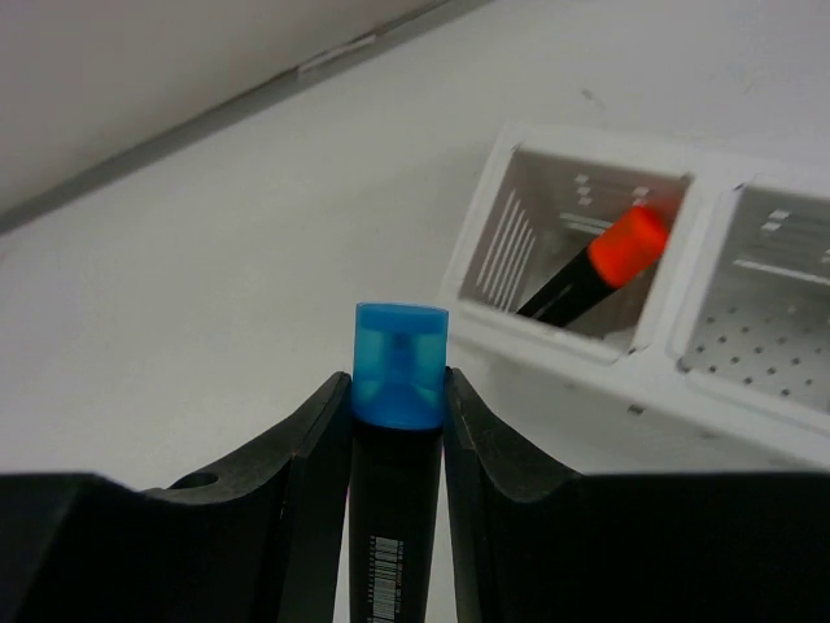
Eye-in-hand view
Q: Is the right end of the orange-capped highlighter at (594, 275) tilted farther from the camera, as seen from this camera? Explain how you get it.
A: Ends: right (662, 218); left (531, 327)
Axis, left to right (right, down, forward): (0.50, -0.56, -0.66)
Result: nope
